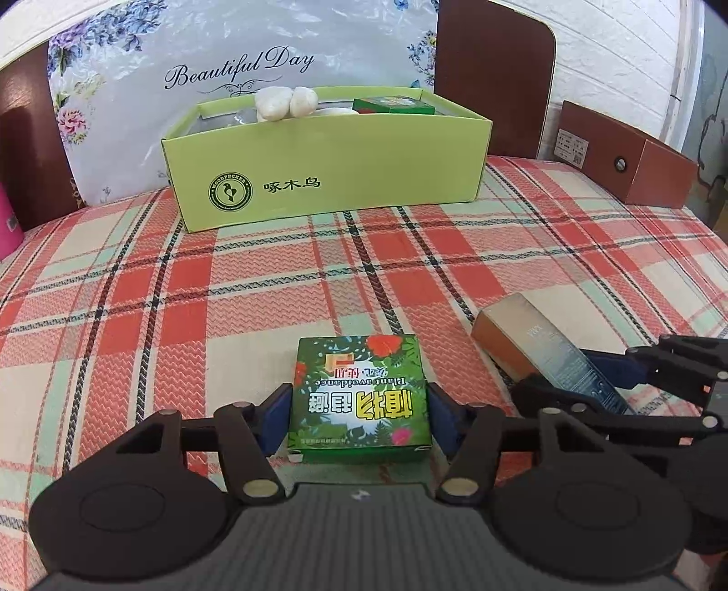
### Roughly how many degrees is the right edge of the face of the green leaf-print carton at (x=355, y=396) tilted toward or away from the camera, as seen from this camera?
Toward by 2°

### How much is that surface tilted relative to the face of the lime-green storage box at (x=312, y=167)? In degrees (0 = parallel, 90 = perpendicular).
89°

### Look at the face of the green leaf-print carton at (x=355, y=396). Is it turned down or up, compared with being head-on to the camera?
Up

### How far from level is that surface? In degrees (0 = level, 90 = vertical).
4°

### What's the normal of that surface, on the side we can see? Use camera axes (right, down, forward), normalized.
(-0.01, -0.69, -0.73)

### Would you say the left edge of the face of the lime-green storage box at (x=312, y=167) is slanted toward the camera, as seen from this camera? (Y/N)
Y

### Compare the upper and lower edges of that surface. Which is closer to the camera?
Upper

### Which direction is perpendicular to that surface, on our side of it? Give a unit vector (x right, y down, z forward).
(0.25, 0.70, -0.67)

